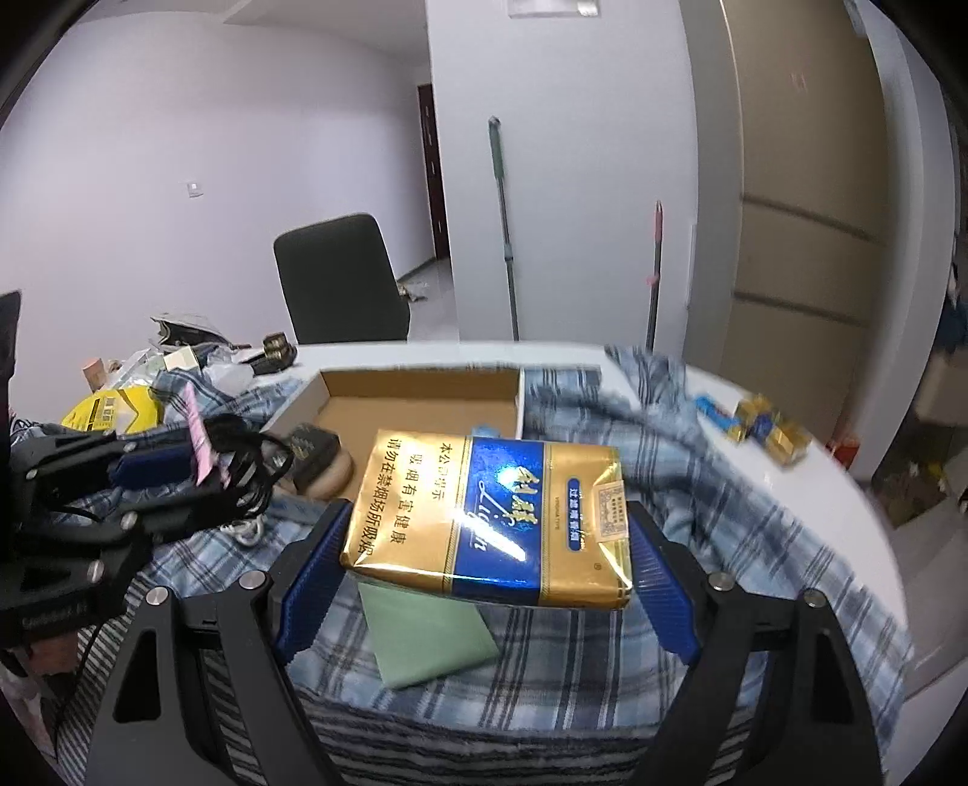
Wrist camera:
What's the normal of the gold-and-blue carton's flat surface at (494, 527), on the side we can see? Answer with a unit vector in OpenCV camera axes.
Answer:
[-0.01, -0.72, -0.69]
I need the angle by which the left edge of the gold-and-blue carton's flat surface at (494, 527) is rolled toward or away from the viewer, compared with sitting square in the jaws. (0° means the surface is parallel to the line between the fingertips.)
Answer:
1° away from the viewer
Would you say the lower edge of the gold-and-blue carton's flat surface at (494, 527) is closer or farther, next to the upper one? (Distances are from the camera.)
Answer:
closer
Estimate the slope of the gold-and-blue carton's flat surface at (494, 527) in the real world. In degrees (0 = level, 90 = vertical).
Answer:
12°
